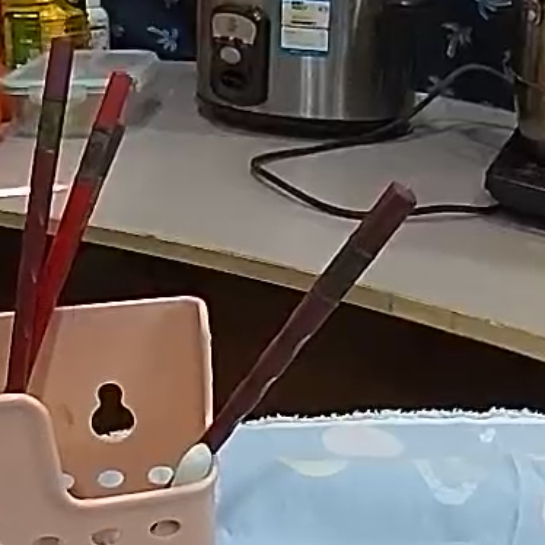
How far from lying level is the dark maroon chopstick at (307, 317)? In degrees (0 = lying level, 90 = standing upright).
60°.
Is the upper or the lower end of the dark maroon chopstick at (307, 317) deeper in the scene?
Lower.
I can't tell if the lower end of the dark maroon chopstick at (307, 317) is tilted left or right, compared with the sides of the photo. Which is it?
Left.
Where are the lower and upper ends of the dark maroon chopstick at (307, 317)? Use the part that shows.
(207, 447) and (406, 188)
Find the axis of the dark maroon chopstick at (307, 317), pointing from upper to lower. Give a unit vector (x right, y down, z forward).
(-0.51, 0.72, 0.47)
